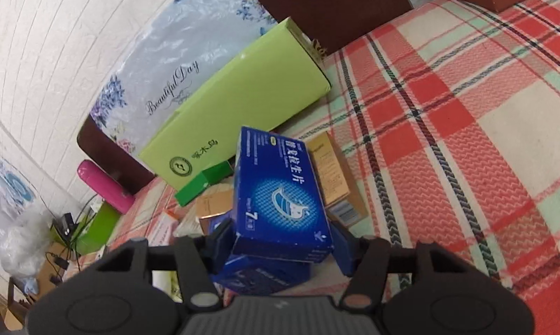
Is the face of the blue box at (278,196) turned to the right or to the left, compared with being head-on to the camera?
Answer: To the right.
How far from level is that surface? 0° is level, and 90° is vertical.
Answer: 51 deg.
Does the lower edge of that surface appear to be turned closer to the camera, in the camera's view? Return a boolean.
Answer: True
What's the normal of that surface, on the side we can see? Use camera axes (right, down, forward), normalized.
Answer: (0.22, -0.75, -0.62)
